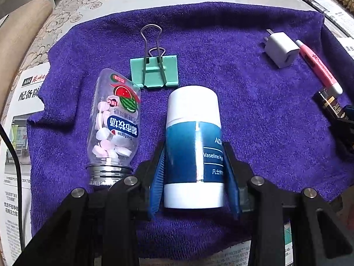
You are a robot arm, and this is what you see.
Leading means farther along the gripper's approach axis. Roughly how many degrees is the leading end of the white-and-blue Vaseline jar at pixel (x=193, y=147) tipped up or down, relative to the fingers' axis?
44° up
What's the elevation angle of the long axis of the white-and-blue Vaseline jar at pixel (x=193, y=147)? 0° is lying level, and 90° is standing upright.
2°
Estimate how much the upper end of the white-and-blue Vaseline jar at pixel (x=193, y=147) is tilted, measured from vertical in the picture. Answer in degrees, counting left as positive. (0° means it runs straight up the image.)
1
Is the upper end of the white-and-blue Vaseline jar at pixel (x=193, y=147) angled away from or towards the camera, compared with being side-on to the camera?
away
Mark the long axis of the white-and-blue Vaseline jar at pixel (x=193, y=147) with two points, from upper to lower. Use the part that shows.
(x=192, y=85) and (x=195, y=209)
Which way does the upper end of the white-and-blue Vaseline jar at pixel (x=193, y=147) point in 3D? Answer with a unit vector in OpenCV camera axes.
x=0.02, y=-0.94, z=0.35
